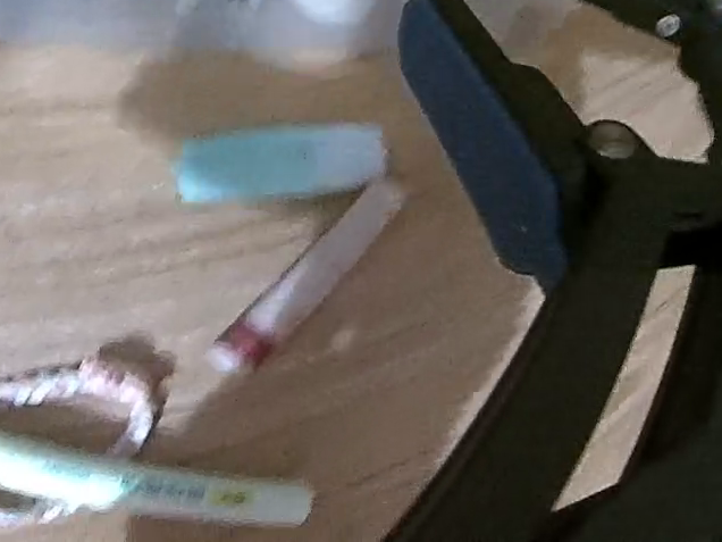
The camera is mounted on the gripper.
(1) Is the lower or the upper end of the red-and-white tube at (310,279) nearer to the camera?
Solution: Lower.
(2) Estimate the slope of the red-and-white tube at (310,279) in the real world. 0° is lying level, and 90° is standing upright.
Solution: 3°.
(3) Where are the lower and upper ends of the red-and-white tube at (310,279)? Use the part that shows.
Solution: (217,369) and (395,182)
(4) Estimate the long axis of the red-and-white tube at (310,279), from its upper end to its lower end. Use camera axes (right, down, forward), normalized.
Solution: [-0.55, 0.70, -0.44]
